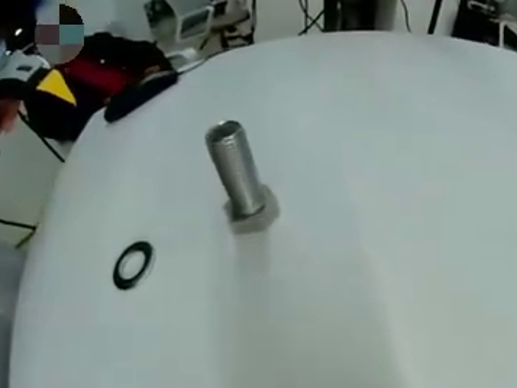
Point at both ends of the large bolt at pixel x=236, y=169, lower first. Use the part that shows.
x=254, y=215 and x=220, y=122

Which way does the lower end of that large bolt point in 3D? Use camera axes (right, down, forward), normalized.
(0.26, 0.71, 0.65)

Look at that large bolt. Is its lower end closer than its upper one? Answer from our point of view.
no

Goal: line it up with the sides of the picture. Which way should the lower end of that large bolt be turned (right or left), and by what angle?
turn it left by 21°

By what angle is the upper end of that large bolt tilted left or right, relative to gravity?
left by 1°

